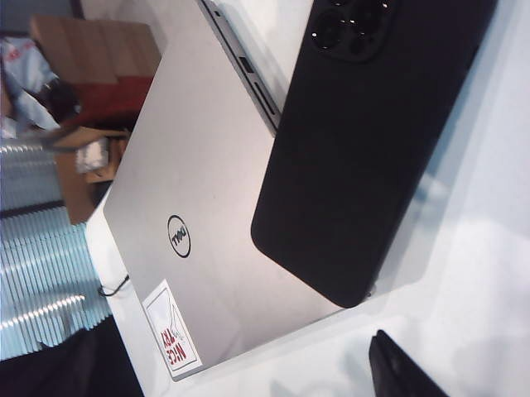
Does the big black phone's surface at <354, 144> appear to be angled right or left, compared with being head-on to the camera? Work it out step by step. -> Normal (right, down, forward): x=-0.62, y=0.13, z=-0.78
Result: left
